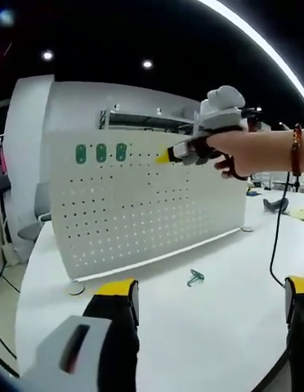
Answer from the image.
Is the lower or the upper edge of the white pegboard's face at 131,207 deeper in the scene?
lower
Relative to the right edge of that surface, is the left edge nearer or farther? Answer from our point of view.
nearer
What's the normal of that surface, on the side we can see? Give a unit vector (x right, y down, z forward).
(0.42, 0.13, -0.90)
